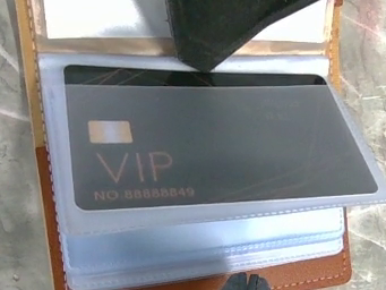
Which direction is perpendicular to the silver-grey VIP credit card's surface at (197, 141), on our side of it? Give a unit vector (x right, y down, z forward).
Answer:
x=0.17, y=-0.63, z=-0.75
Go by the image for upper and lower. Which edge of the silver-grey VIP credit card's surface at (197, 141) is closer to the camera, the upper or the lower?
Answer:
Lower.
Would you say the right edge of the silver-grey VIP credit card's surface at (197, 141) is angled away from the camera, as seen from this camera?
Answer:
Yes.
